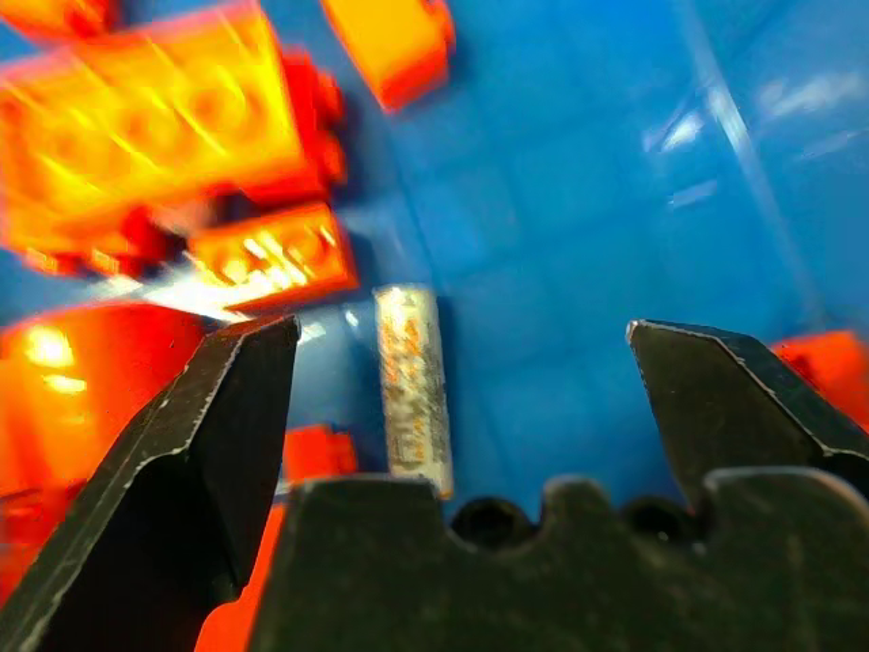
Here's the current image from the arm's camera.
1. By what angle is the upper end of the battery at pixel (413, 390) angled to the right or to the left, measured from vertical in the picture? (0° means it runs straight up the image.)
6° left
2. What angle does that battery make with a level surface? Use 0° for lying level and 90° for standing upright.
4°
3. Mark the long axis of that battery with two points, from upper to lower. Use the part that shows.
(402, 284) and (425, 500)
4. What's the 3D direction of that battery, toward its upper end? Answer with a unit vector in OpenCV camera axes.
x=-0.11, y=-0.99, z=0.05
